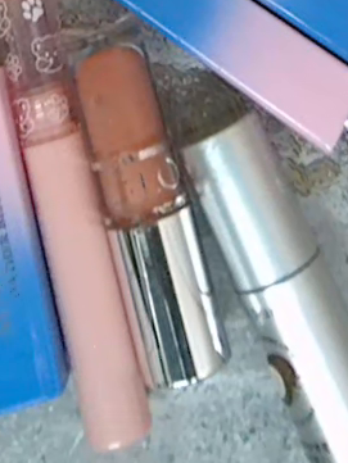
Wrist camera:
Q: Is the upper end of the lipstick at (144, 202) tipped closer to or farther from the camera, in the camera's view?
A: closer to the camera
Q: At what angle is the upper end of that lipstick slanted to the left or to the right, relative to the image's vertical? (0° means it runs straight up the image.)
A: to the left by 14°
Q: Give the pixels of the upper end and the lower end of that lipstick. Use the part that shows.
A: (106, 47) and (188, 384)
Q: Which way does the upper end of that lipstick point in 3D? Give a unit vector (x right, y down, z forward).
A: (-0.26, -0.94, -0.23)
